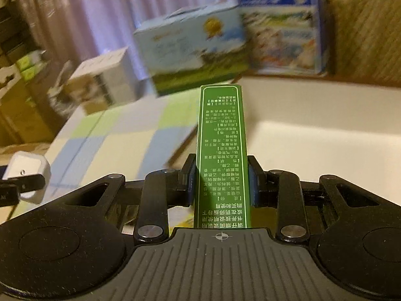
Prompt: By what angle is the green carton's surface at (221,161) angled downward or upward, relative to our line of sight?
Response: upward by 30 degrees

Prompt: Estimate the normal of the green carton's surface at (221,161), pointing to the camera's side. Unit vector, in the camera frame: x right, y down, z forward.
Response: x=-0.12, y=-0.53, z=-0.84

